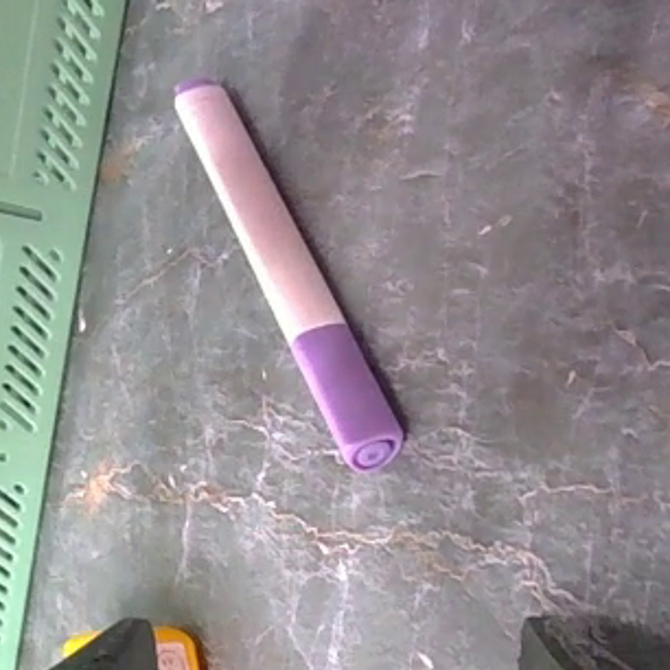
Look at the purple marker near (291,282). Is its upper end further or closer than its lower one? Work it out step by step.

Ends: upper (190,79); lower (382,465)
Axis, lower to upper (right, down, forward): [-0.35, -0.68, 0.64]
Result: further

